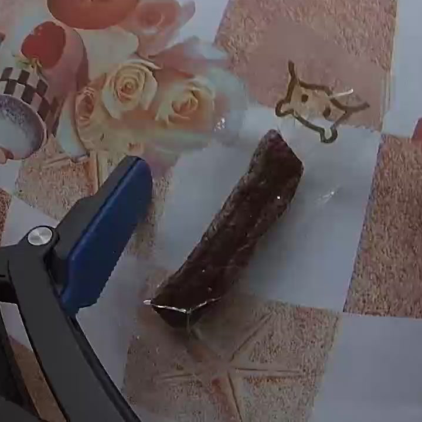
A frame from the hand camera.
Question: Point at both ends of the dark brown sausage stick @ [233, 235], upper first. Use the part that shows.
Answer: [296, 143] and [169, 323]

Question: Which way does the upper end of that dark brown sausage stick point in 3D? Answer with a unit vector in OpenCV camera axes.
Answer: (0.57, -0.82, -0.06)

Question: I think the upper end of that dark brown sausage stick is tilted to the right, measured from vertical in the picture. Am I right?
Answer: Yes.

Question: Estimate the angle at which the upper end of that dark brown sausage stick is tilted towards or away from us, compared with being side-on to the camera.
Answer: Towards by 5 degrees.

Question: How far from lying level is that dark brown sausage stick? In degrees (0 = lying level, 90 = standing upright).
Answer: 3 degrees.

